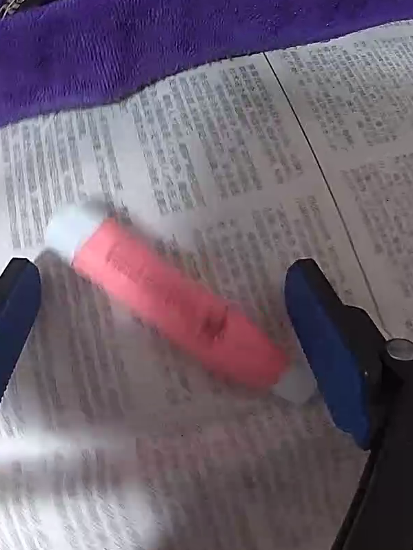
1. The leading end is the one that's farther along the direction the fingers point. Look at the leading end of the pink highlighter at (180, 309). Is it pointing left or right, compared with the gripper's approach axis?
Left.
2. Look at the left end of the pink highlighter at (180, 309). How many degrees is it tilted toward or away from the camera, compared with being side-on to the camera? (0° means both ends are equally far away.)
Away by 3 degrees.
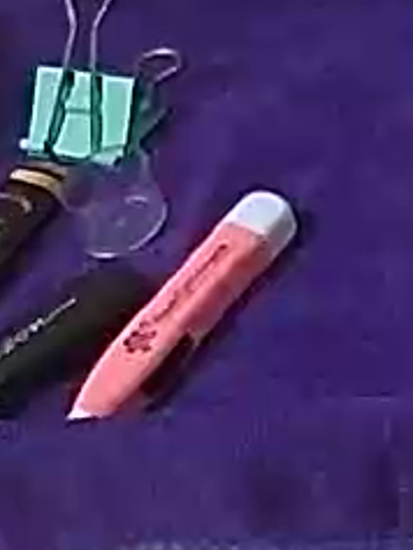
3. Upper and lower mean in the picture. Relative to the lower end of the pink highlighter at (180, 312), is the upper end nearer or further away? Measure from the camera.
Further away.
